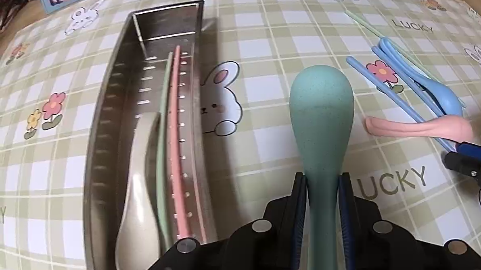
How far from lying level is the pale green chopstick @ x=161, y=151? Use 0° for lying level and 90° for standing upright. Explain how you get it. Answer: Ends: upper x=171, y=52; lower x=167, y=250
Axis, lower to upper (right, down, forward): x=-0.13, y=-0.84, z=0.53
Up: x=-0.05, y=-0.51, z=-0.86
Result: 1 degree
